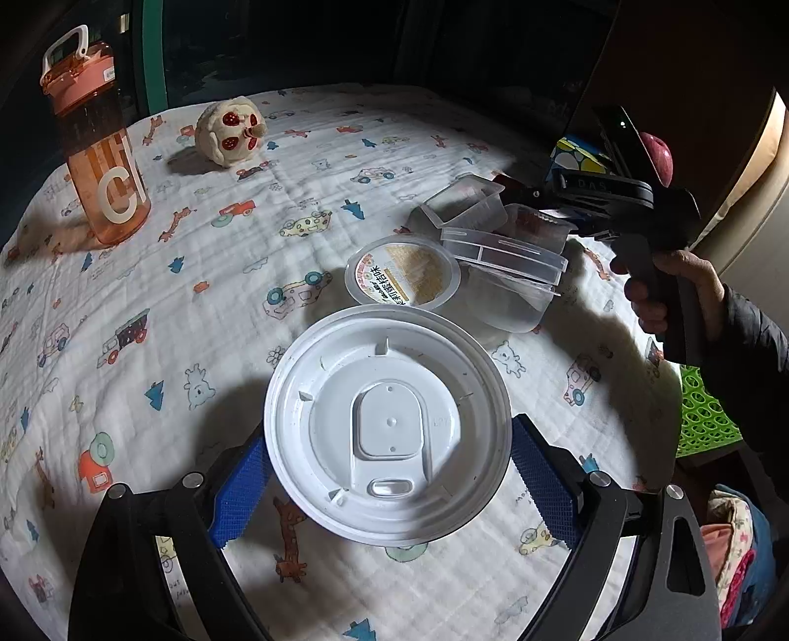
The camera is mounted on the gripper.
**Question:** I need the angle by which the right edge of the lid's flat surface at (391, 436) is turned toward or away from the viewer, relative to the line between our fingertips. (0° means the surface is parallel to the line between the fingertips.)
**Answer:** Away from the viewer by 5 degrees.

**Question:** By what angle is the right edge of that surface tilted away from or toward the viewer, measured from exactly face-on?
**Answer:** Away from the viewer by 5 degrees.

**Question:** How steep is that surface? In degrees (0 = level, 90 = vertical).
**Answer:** 4 degrees.

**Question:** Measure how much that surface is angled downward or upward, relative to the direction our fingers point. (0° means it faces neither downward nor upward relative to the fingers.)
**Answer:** Upward by 44 degrees.

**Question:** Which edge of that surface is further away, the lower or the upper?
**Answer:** The upper edge.

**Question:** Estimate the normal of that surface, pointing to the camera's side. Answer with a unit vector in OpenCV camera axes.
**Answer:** [0.10, -0.53, -0.85]

